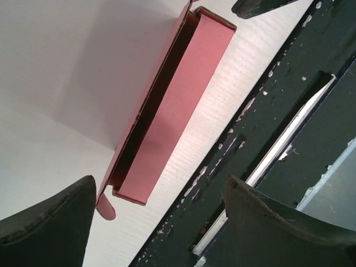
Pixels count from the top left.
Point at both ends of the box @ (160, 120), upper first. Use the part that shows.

(213, 12) and (111, 220)

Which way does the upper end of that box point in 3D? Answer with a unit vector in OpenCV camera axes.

[0.45, -0.87, -0.18]

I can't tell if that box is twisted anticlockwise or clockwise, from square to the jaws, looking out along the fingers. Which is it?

Clockwise

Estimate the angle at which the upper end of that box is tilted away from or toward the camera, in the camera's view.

12° toward

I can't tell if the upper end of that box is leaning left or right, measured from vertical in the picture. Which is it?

Right

